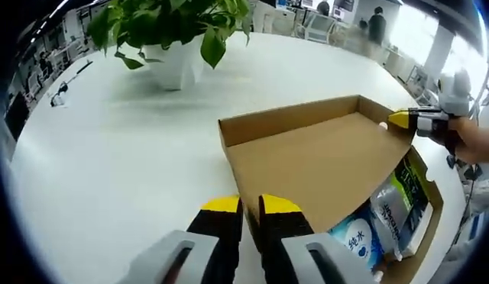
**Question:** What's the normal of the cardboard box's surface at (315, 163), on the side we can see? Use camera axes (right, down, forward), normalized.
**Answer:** (-0.06, -0.79, -0.61)

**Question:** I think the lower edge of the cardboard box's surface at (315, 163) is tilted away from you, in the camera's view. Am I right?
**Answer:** No

